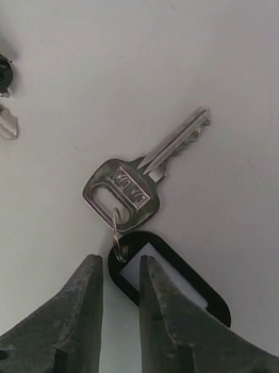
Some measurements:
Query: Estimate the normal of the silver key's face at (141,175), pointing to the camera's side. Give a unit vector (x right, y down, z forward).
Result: x=0.06, y=-0.19, z=-0.98
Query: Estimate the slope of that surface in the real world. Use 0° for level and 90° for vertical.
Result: 3°
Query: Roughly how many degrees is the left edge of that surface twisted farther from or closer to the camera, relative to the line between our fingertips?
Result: Closer to the camera by 1°
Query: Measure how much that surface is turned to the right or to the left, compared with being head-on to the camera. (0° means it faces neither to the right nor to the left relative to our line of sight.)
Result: To the right by 4°
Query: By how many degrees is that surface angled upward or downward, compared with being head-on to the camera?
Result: Upward by 12°
